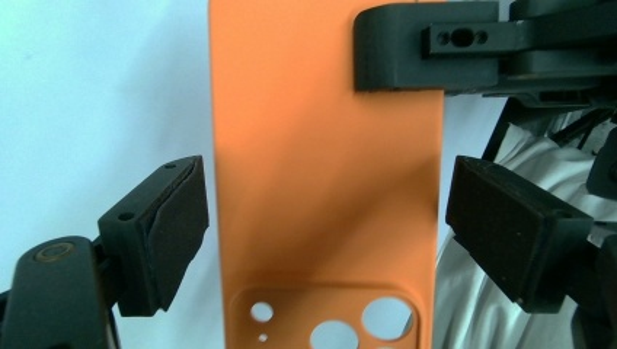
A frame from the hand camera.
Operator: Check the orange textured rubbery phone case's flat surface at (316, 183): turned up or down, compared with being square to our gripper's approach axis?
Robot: up
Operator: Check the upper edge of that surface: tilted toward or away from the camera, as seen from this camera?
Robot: toward
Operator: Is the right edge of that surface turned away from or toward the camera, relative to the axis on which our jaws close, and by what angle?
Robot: toward by 2 deg
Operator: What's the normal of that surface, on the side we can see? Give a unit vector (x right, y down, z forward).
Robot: x=-0.04, y=0.11, z=-0.99
